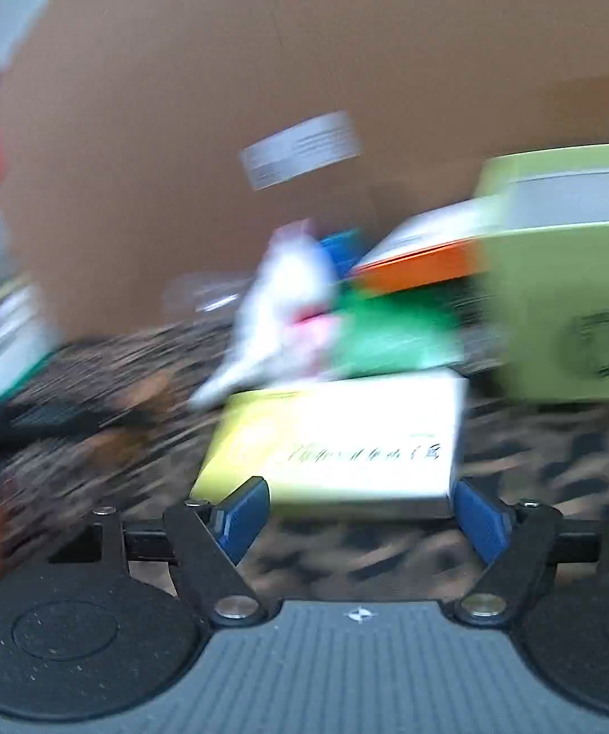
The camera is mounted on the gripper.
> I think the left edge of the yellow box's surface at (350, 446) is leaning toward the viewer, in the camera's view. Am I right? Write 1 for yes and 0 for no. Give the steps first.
Normal (right, down, forward): [-0.35, -0.74, -0.58]
Result: 0
